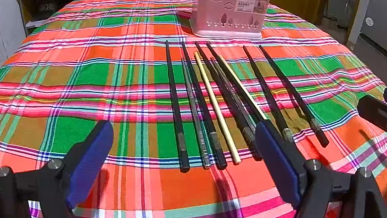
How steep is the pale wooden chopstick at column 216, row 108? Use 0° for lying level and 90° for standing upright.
1 degree.
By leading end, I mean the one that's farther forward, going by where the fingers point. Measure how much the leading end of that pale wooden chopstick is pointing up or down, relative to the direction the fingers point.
Up by 18 degrees.
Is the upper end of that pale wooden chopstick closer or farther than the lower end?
Farther.
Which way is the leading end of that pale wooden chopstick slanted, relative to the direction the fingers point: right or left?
Left.
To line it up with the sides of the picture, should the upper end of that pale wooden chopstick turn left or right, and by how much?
Turn it right by 21 degrees.
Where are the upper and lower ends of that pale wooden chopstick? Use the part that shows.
column 194, row 52 and column 237, row 163
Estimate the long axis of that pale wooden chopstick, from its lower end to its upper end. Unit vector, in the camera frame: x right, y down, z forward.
(-0.19, -0.71, 0.68)
